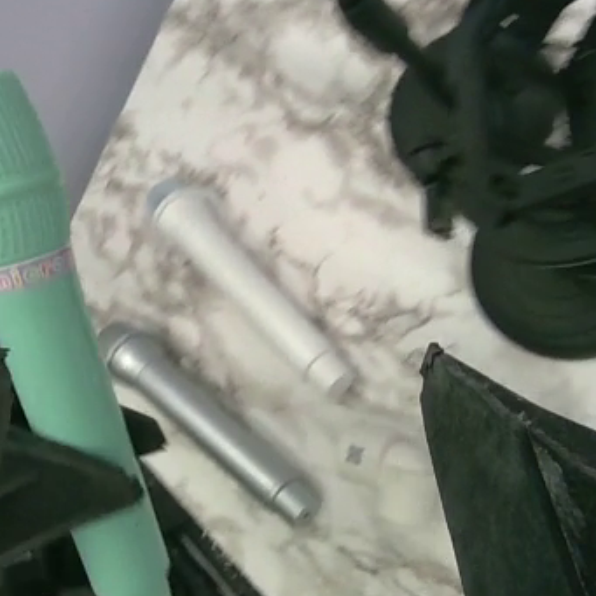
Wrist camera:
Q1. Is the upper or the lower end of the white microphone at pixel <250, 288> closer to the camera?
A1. The lower end

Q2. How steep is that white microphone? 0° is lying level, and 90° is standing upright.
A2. 4°

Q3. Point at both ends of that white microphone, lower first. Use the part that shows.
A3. <345, 392> and <156, 184>

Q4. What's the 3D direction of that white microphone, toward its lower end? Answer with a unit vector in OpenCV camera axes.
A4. [0.61, 0.63, -0.48]

